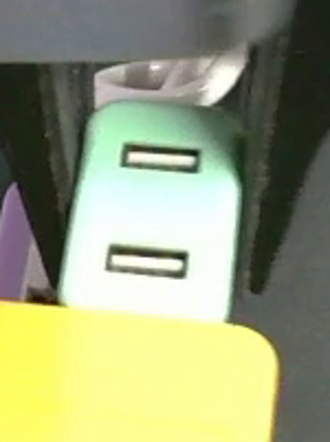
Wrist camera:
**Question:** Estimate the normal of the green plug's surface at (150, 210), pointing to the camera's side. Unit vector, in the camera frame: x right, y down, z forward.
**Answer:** [0.00, -0.41, -0.91]

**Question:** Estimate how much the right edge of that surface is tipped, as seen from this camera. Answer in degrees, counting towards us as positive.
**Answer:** 1

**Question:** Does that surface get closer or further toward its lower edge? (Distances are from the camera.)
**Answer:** closer

